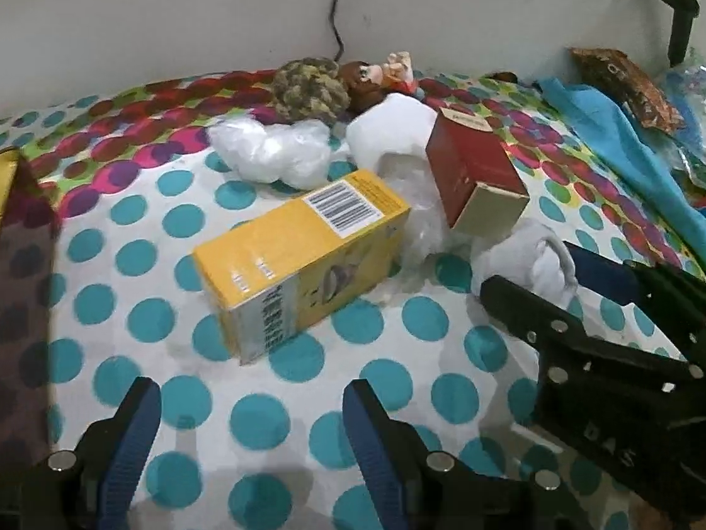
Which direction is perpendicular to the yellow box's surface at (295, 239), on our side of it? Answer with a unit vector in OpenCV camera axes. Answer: (0.16, -0.57, -0.80)
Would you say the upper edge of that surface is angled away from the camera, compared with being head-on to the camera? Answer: Yes.
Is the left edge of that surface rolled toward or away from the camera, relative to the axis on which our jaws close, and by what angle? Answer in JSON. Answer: {"direction": "away", "degrees": 4}
